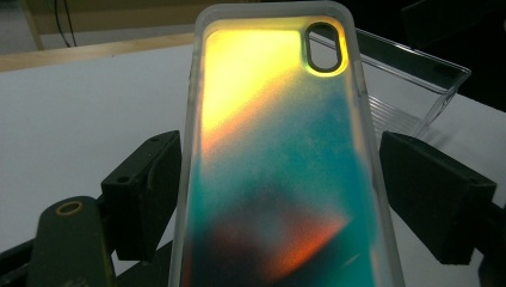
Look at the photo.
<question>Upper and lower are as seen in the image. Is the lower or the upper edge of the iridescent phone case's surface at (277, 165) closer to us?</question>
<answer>The lower edge.</answer>
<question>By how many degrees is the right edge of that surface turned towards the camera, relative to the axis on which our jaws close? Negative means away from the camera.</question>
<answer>3</answer>
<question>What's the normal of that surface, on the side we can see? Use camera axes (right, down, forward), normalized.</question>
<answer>x=-0.05, y=-0.36, z=-0.93</answer>
